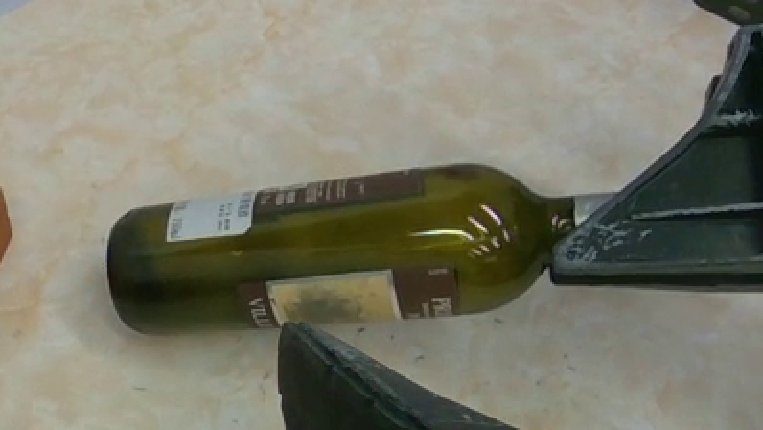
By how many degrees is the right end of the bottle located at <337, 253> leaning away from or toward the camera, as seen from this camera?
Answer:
Toward the camera by 7°.
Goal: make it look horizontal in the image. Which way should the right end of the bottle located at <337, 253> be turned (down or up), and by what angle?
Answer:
Turn it down by 7°.
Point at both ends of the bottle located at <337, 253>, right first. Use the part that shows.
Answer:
<610, 221> and <108, 280>
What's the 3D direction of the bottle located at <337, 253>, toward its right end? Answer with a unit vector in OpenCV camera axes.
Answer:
(0.99, -0.14, -0.05)
